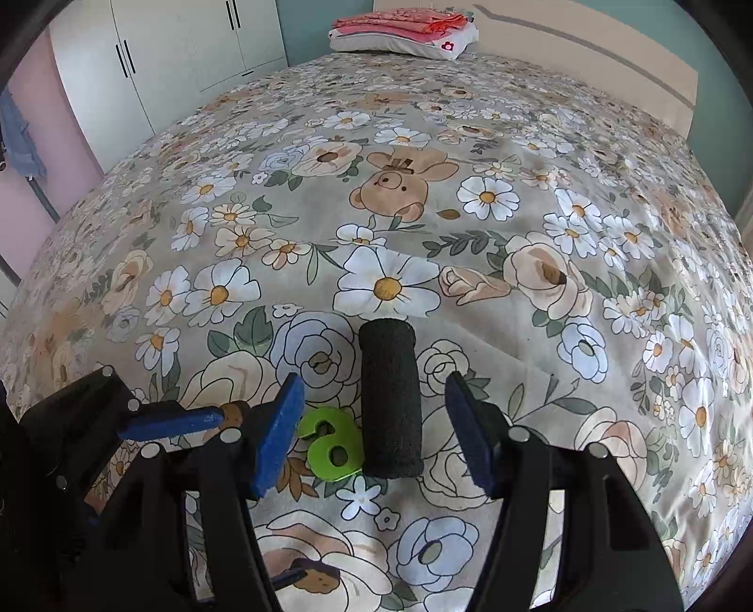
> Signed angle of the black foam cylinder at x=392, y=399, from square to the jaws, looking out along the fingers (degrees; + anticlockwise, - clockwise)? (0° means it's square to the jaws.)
4
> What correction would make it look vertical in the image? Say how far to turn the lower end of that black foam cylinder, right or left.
turn it left by 4°
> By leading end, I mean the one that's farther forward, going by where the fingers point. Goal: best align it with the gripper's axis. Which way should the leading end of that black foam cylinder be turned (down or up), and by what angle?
turn it down by 48°
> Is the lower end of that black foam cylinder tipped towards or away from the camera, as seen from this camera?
towards
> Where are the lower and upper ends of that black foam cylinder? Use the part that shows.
x=397, y=479 and x=386, y=318
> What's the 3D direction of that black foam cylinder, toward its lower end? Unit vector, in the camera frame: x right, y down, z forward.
(0.05, 0.89, -0.46)
